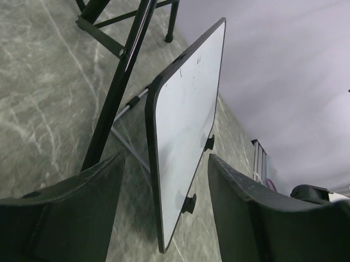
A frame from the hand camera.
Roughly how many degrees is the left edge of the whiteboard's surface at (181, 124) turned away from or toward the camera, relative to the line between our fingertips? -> 72 degrees toward
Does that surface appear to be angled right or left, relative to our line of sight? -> Right
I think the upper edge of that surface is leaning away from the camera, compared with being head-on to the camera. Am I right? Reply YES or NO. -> NO
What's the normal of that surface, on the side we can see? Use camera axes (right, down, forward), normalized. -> [0.95, 0.19, -0.26]
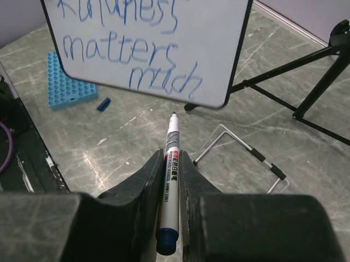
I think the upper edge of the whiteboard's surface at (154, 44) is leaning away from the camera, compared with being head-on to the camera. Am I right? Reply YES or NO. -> NO
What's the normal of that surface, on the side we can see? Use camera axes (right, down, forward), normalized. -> [-0.29, 0.61, -0.74]
